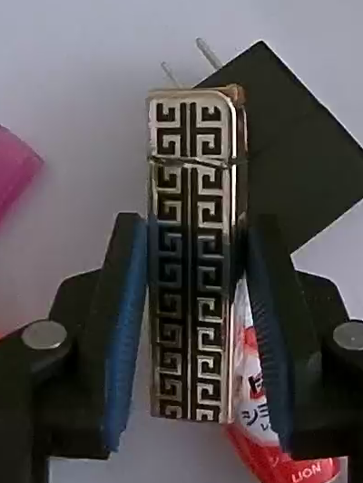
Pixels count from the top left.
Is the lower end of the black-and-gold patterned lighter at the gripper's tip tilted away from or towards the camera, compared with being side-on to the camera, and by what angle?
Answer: away by 8°
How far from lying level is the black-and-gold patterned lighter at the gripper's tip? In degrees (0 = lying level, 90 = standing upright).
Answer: 8°
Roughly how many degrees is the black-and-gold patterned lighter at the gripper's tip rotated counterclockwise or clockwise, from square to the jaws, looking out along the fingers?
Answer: clockwise by 3°
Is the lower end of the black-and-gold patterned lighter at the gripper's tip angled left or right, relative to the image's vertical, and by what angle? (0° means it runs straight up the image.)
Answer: left by 3°
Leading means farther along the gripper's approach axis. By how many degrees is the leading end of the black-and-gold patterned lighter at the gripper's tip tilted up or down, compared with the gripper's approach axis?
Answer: up by 65°
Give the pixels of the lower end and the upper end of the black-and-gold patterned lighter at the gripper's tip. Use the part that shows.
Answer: (185,422) and (202,84)
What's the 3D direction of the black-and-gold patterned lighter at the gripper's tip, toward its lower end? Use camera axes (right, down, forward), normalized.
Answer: (-0.05, 0.99, 0.11)
